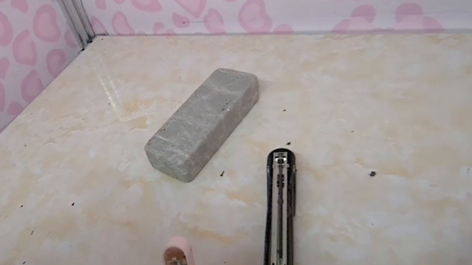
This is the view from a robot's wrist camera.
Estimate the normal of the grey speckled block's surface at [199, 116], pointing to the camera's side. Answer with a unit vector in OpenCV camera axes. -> [-0.16, -0.72, -0.67]
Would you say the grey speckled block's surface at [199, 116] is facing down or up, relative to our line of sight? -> up
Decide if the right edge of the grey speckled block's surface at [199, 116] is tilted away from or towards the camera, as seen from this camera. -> towards
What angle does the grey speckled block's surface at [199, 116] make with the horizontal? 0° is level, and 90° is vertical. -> 1°
